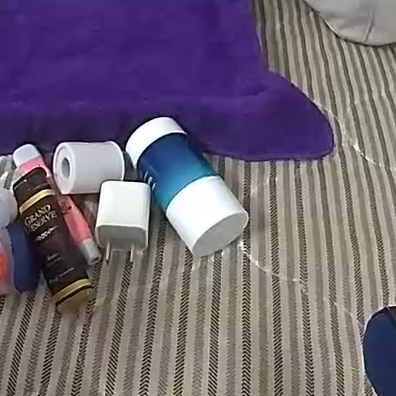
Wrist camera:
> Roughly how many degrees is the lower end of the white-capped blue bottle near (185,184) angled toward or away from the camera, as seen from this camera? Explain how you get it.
Ends: lower (227,245); upper (143,124)
Axis, upper to lower (right, down, forward): x=0.52, y=0.75, z=-0.40
Result: Toward the camera by 26 degrees.
